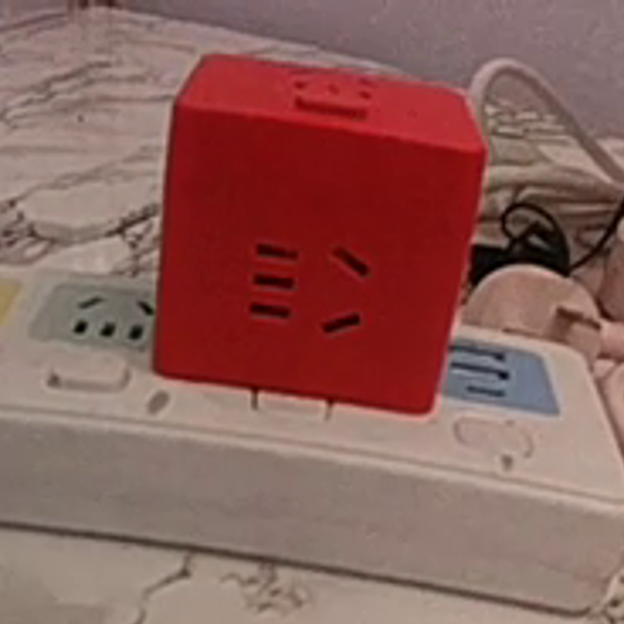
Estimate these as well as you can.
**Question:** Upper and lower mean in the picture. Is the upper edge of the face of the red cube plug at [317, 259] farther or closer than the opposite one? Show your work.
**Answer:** Normal (right, down, forward): x=-0.03, y=0.41, z=-0.91
Result: Closer.

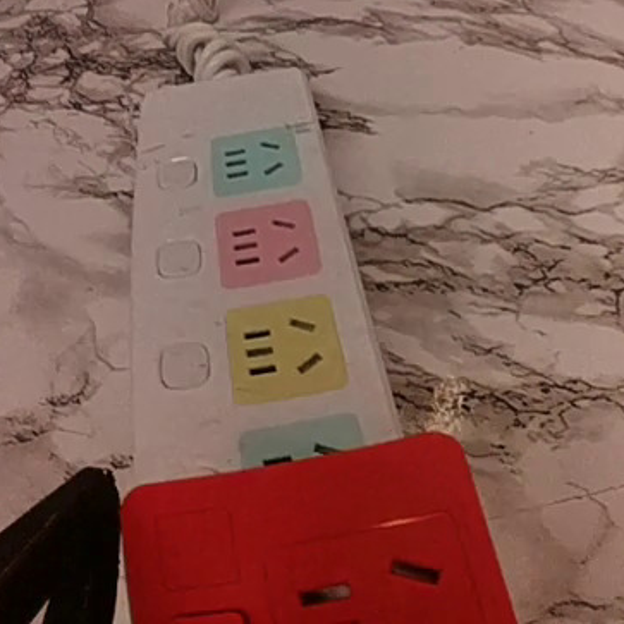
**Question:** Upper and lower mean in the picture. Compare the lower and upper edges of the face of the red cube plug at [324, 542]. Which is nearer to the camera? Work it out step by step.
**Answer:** Normal (right, down, forward): x=-0.09, y=-0.51, z=-0.85
Result: Lower.

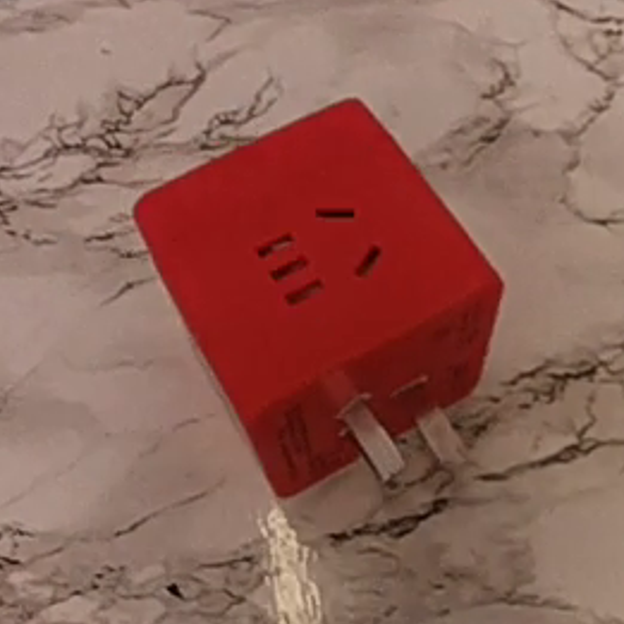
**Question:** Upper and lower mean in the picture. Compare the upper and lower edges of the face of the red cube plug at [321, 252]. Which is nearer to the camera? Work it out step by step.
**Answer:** Normal (right, down, forward): x=-0.09, y=-0.46, z=-0.88
Result: Lower.

